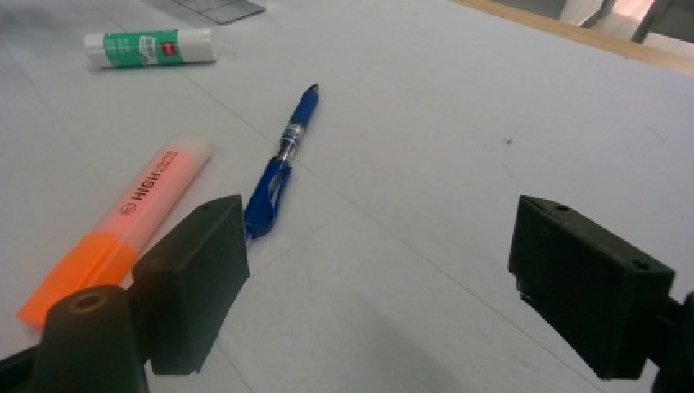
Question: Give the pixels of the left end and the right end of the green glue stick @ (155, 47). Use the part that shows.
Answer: (86, 52) and (215, 43)

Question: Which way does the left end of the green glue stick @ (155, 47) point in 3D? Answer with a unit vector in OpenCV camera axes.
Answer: (-0.99, 0.10, -0.10)

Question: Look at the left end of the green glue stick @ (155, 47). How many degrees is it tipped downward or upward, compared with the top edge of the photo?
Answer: Down by 4 degrees.

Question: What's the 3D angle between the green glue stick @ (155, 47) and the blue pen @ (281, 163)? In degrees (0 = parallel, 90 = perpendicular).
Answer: 73 degrees.

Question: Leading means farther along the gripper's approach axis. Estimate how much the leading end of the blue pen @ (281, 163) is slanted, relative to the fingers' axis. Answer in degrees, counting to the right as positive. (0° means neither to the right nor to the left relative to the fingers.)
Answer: 10

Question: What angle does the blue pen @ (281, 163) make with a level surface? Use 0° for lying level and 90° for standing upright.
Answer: 1 degree.

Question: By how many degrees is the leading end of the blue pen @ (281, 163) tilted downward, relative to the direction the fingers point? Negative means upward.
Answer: -29

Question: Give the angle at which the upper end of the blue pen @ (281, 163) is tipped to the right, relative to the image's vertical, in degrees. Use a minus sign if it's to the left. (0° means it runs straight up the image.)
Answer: 23

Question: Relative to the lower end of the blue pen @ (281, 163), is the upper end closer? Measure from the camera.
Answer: No.

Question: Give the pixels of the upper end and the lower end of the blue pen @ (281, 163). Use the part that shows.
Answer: (315, 83) and (247, 243)

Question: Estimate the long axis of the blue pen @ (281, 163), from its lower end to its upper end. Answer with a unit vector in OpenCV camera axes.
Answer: (0.15, -0.72, 0.68)

